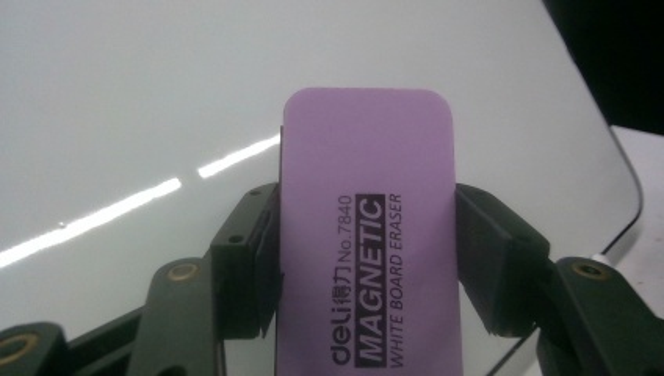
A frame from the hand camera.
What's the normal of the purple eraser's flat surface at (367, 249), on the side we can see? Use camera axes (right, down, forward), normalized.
x=0.03, y=-0.15, z=-0.99
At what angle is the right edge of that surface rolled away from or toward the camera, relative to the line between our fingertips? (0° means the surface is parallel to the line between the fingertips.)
2 degrees away
